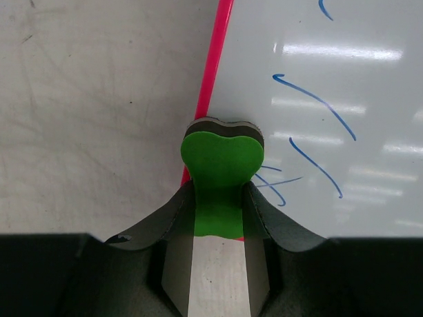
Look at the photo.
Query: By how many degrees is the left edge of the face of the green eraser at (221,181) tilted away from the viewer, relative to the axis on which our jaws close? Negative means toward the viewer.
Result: -3
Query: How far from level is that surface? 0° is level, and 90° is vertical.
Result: 29 deg
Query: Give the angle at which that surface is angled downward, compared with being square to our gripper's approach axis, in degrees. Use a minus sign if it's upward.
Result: -22
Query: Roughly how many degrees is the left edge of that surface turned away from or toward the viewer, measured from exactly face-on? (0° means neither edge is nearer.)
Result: 3 deg toward
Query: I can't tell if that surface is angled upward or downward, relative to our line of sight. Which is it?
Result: down
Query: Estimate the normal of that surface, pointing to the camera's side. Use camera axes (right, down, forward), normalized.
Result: (0.01, 0.48, -0.88)
